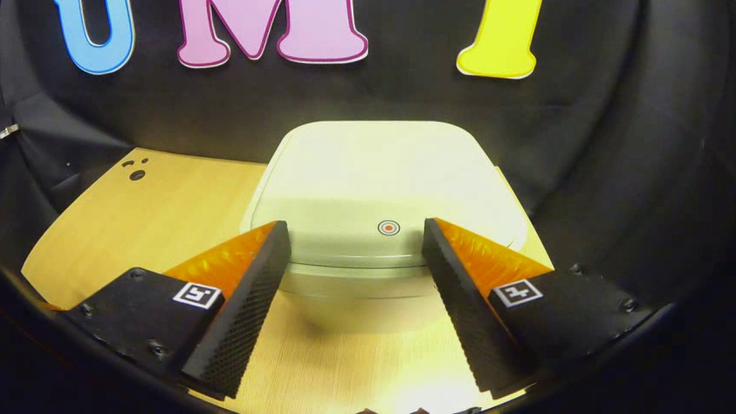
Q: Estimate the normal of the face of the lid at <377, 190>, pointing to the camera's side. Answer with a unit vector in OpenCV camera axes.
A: [0.01, -0.67, -0.75]
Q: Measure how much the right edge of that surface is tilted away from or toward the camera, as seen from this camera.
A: Away by 3°
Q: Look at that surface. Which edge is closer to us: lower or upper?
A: Lower
